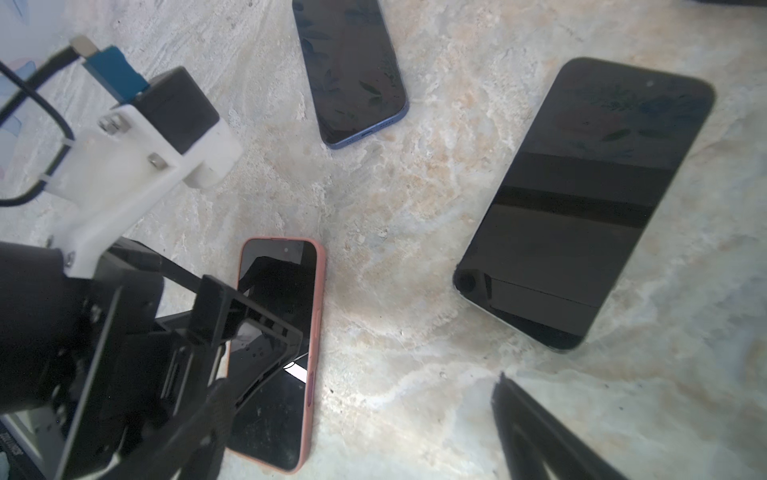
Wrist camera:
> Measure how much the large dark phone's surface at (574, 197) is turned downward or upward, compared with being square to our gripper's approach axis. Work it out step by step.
Normal (right, down, forward): x=-0.30, y=-0.15, z=-0.94
Fingers: x=-0.08, y=-0.45, z=0.89
Result: Upward by 36 deg
